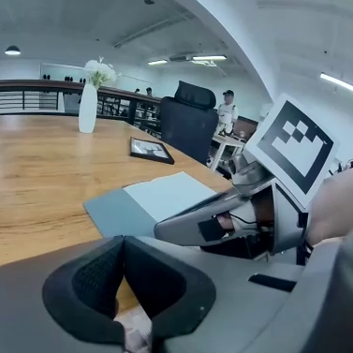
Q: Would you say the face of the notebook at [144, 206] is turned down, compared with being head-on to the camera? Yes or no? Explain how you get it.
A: Normal (right, down, forward): [0.33, -0.84, -0.42]
Result: no
